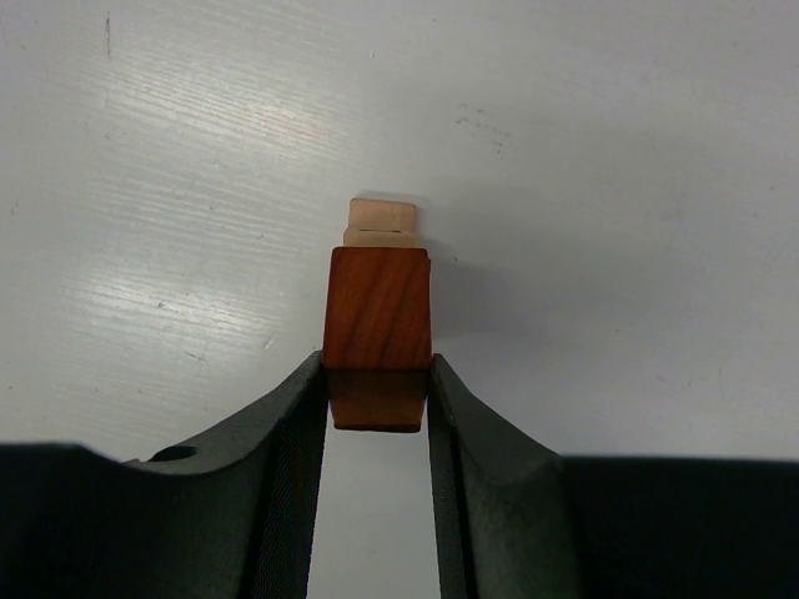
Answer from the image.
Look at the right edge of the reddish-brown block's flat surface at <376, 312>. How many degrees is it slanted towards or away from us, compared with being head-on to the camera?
away by 3 deg

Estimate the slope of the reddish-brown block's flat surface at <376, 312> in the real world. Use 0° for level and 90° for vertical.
37 deg

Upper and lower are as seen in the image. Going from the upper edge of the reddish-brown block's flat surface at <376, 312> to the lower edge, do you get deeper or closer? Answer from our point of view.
closer

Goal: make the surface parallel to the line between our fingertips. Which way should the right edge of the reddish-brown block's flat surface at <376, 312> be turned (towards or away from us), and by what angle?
turn it towards us by 6 deg

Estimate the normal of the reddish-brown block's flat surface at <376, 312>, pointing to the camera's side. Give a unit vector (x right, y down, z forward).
x=0.10, y=-0.41, z=-0.90

